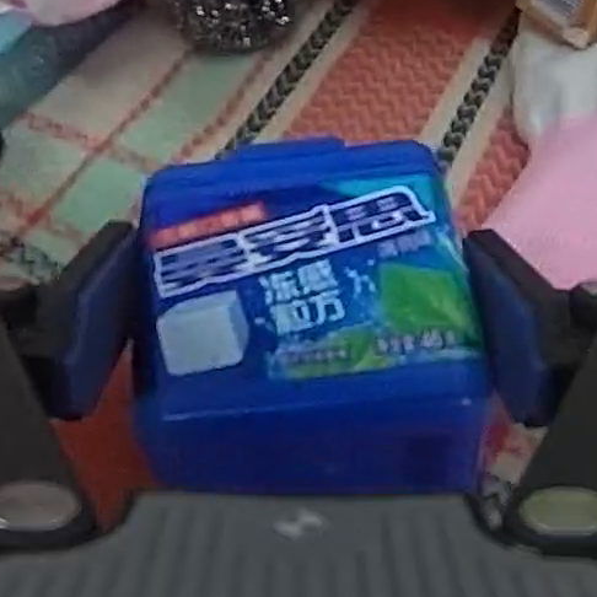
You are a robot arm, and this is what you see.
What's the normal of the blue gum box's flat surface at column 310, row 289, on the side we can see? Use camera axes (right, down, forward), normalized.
[-0.10, -0.57, -0.82]

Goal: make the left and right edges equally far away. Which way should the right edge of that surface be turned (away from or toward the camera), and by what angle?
turn it 7° away from the camera

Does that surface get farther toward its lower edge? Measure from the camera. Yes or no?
no

